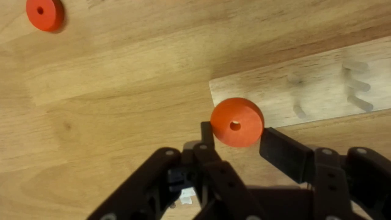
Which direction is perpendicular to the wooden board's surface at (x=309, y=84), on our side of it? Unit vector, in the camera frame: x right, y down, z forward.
[-0.24, 0.26, -0.94]
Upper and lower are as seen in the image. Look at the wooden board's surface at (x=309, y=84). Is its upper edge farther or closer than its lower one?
Closer.
